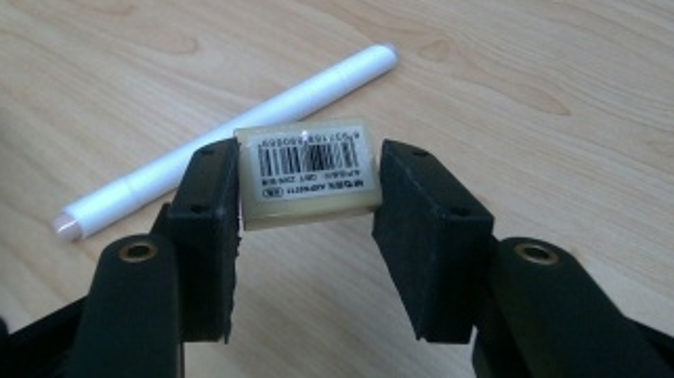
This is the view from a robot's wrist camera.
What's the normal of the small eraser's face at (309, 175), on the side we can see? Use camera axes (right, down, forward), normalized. (0.20, -0.19, -0.96)
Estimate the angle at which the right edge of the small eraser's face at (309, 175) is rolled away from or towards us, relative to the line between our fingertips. Away from us by 2 degrees
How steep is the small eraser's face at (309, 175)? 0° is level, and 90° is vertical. 16 degrees
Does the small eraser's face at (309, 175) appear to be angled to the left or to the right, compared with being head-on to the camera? To the right
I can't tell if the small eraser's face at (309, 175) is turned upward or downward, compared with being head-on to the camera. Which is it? Upward
